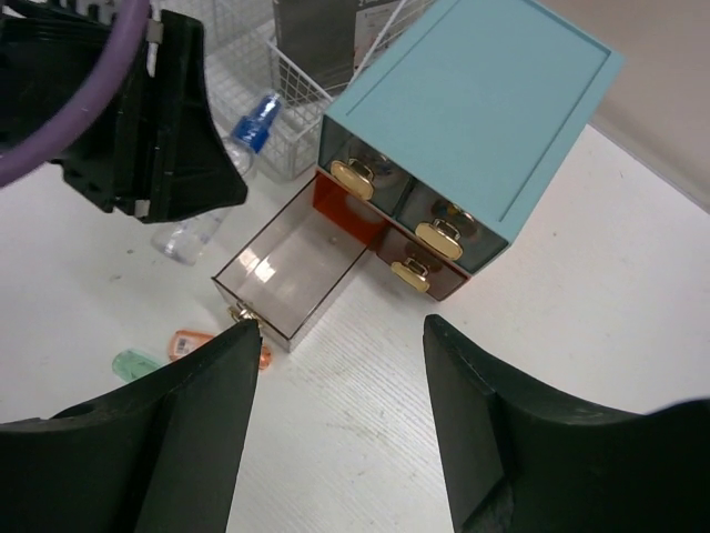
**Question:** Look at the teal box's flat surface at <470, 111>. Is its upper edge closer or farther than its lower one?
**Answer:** farther

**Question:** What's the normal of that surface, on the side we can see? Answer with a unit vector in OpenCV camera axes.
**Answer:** (0.14, -0.35, -0.92)

